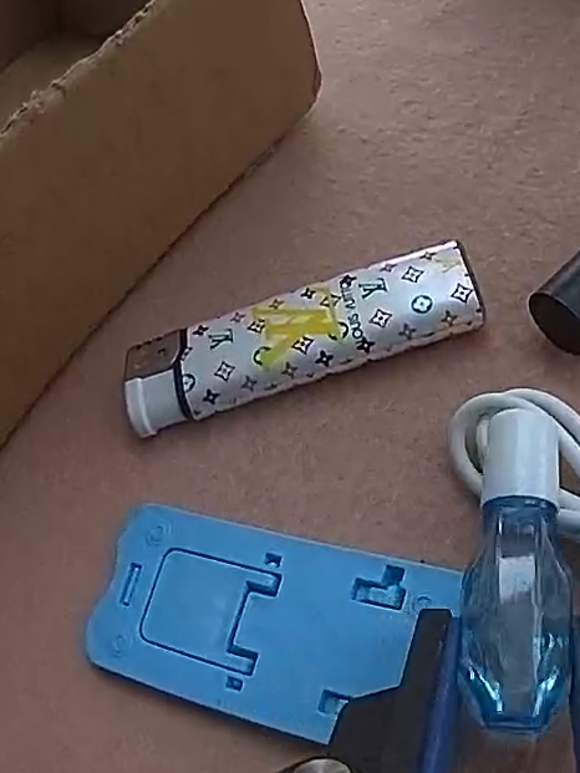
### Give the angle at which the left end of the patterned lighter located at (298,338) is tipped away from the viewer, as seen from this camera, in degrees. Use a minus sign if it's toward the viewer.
8

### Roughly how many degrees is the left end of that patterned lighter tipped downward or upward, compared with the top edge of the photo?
19 deg down.

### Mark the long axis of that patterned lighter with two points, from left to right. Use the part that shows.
(124,401) and (476,281)

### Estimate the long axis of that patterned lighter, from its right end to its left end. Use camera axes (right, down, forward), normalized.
(-0.94, 0.31, 0.16)

